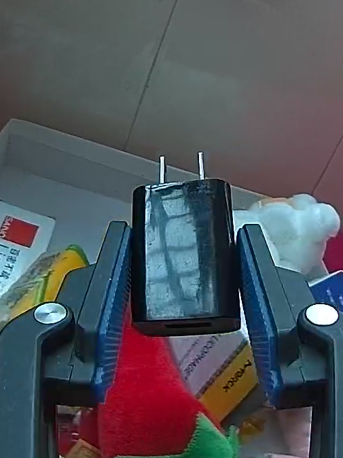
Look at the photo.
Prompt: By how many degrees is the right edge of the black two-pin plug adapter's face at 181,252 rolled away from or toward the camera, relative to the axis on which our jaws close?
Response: 10 degrees toward the camera

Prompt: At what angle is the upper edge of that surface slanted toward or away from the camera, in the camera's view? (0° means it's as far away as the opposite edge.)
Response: 20 degrees away from the camera

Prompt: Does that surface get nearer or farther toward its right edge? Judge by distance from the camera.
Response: nearer

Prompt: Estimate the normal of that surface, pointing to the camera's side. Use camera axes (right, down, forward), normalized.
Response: x=-0.18, y=-0.39, z=-0.90

